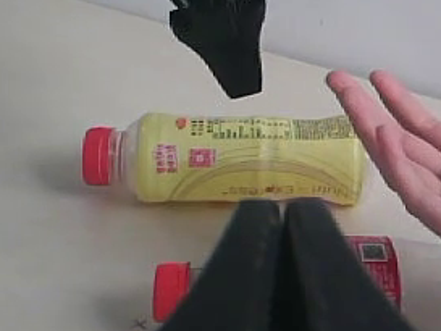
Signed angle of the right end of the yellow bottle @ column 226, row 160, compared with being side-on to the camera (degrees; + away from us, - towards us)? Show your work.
Ends: right column 365, row 161; left column 83, row 160
Axis, left to right (right, down, forward): (1.00, 0.01, -0.01)
Result: 0
